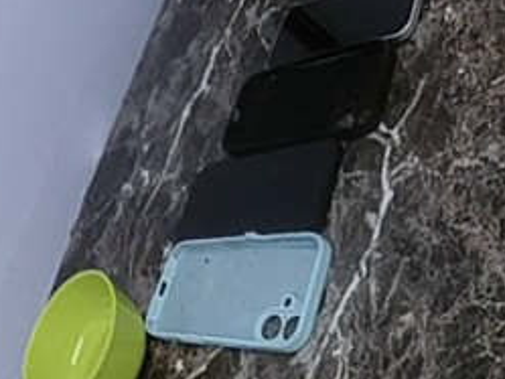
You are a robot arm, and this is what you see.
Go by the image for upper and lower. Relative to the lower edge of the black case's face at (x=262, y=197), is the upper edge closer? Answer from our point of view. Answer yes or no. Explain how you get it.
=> Normal (right, down, forward): [-0.67, -0.47, -0.57]
Result: no
